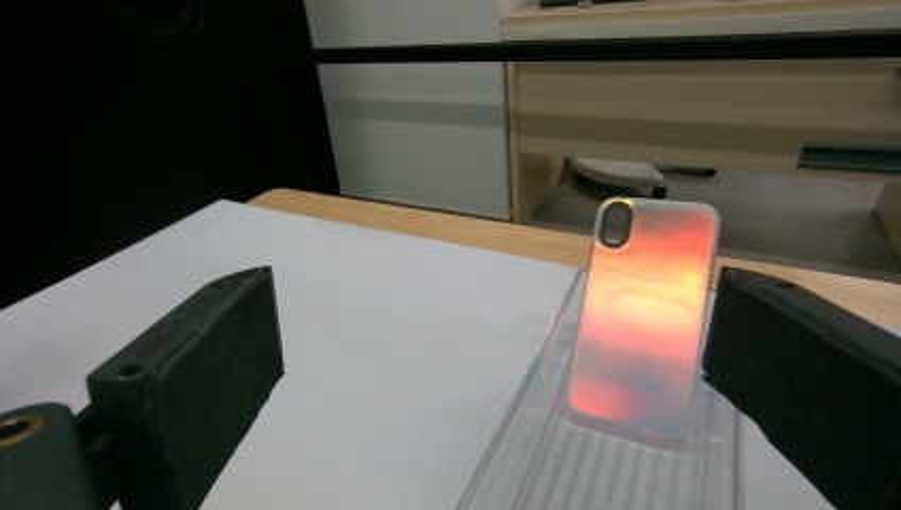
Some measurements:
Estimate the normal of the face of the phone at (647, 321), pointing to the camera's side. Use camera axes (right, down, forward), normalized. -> [-0.37, -0.19, -0.91]
